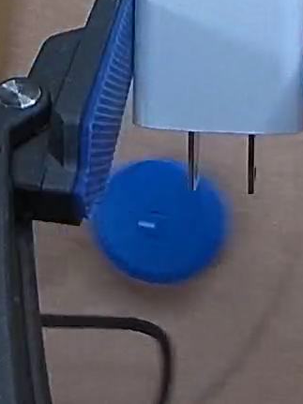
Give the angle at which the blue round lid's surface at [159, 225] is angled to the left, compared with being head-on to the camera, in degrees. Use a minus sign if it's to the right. 17
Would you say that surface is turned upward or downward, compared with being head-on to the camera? down
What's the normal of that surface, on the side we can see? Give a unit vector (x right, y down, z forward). (-0.30, 0.16, -0.94)
